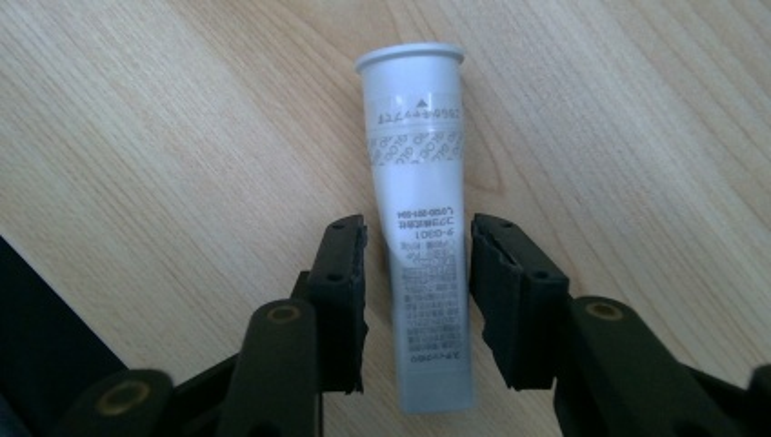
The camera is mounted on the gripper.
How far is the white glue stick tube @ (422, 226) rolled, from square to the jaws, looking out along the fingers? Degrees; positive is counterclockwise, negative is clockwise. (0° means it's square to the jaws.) 6
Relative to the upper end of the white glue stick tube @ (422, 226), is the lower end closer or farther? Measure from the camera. Farther
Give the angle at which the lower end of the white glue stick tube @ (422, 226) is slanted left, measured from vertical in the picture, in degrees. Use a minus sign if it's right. -5
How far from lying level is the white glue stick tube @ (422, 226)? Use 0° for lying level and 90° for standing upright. 4°
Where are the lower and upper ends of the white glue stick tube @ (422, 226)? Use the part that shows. (437, 411) and (407, 45)
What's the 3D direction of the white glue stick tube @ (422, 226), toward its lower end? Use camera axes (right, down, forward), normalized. (0.10, 0.98, 0.18)
